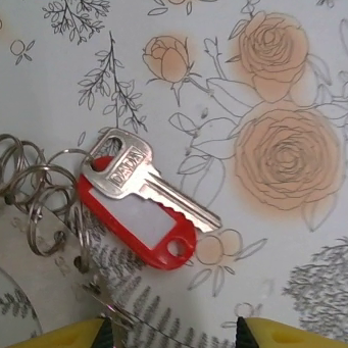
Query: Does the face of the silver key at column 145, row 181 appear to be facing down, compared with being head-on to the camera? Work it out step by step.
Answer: Normal (right, down, forward): x=0.05, y=-0.20, z=-0.98
Result: No.
